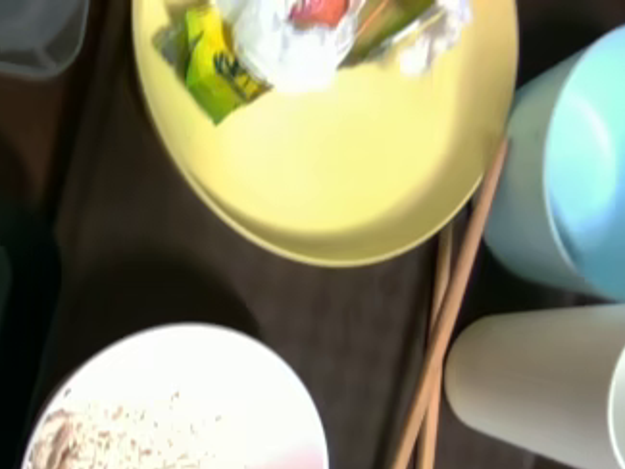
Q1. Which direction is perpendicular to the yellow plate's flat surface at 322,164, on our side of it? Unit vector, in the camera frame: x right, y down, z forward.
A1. x=0.60, y=-0.10, z=-0.80

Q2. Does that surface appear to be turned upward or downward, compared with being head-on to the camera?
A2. Upward.

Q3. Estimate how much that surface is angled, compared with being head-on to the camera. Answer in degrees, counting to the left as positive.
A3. -38

